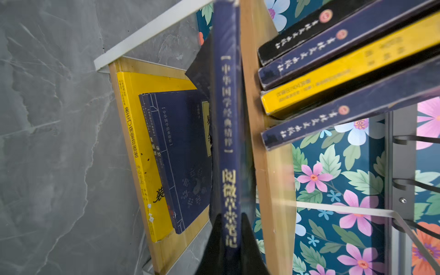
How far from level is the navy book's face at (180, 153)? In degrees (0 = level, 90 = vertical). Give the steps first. Normal (right, down, forward): [0.83, -0.01, -0.56]
Up: [0.86, -0.05, -0.50]
Result: 5°
